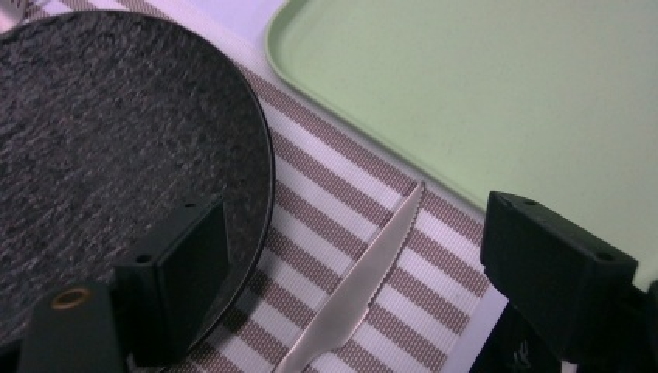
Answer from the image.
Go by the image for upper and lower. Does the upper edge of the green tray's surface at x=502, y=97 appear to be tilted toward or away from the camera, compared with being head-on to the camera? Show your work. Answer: Normal (right, down, forward): x=-0.03, y=-0.23, z=-0.97
Result: away from the camera
